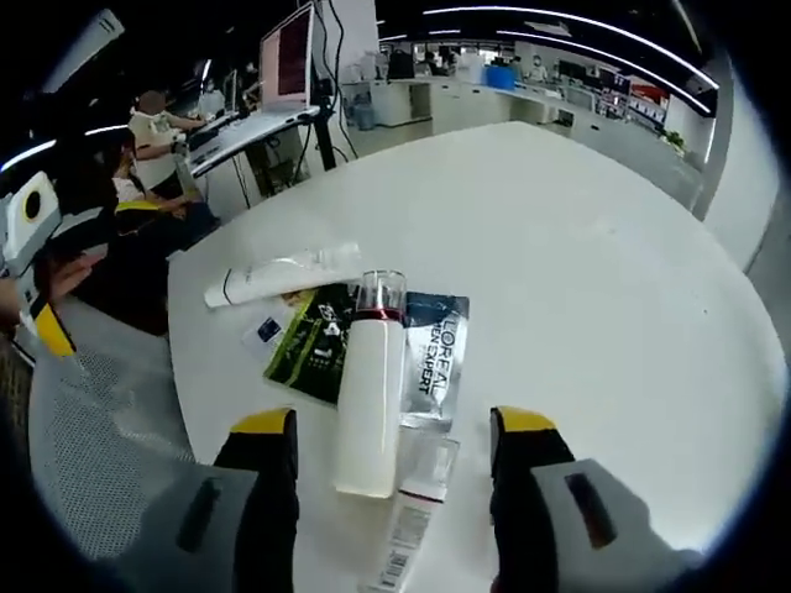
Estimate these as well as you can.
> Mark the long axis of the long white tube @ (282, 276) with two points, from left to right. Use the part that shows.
(203, 296) and (362, 258)
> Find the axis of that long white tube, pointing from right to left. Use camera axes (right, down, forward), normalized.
x=-0.96, y=0.21, z=-0.16
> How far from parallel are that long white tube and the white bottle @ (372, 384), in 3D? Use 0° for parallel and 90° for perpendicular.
72°
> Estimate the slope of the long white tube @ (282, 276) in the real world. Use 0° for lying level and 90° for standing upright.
4°
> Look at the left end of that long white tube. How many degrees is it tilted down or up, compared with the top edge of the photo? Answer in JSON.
{"direction": "down", "degrees": 13}
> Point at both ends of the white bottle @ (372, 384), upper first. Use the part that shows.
(384, 269) and (362, 496)
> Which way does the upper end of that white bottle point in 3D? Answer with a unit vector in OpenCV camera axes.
x=0.05, y=-0.78, z=0.63
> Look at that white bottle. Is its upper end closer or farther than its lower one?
farther
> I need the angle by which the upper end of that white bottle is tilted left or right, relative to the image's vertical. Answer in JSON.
{"direction": "right", "degrees": 5}
